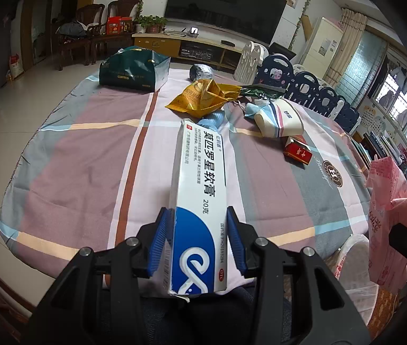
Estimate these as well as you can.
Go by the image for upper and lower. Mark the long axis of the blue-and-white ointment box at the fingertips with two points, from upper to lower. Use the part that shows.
(200, 120) and (197, 296)

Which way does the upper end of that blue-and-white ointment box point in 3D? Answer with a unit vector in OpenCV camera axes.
[0.00, -0.88, 0.48]

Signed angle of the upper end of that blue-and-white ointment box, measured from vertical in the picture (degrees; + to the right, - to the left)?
1

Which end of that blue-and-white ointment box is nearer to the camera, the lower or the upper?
lower

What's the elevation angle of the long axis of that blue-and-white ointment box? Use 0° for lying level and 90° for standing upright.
8 degrees

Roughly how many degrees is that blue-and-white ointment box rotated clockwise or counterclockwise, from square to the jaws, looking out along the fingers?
CW by 2 degrees

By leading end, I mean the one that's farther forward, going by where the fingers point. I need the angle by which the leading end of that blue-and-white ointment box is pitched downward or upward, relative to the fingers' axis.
up by 46 degrees

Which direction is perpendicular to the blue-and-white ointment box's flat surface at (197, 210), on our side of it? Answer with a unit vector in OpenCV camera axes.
[0.48, -0.41, -0.77]

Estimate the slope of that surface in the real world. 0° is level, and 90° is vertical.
17 degrees

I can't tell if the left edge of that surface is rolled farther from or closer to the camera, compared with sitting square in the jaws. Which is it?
closer

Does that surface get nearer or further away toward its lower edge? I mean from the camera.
nearer

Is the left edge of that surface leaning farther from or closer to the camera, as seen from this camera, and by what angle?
closer by 28 degrees

